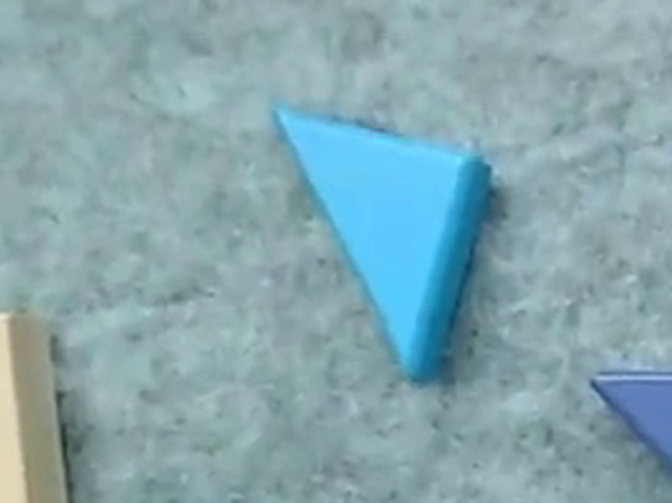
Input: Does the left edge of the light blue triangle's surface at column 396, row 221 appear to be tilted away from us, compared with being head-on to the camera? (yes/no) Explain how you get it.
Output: Normal (right, down, forward): x=-0.49, y=-0.16, z=-0.86
Result: Yes.
